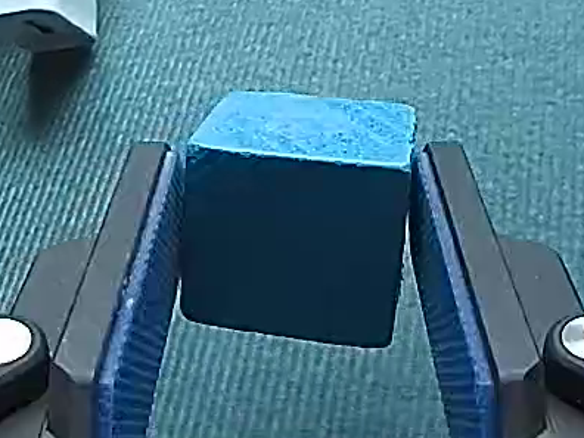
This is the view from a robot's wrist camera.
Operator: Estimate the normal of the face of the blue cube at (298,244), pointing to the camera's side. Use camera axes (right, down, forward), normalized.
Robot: [-0.13, 0.45, -0.89]
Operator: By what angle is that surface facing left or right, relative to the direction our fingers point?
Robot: Left by 7 degrees.
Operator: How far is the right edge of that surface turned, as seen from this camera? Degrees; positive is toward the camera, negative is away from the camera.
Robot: 8
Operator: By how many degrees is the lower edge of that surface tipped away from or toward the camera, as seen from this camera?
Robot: Away from the camera by 28 degrees.
